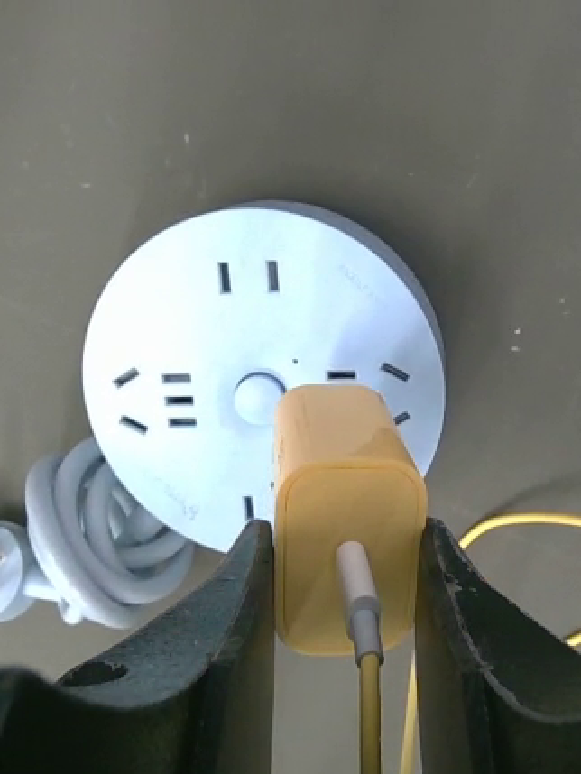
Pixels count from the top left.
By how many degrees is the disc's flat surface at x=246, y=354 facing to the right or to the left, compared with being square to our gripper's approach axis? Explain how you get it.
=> Normal (right, down, forward): x=-0.19, y=0.27, z=-0.94
Fingers: x=0.07, y=-0.72, z=0.69
Result: Left by 6°
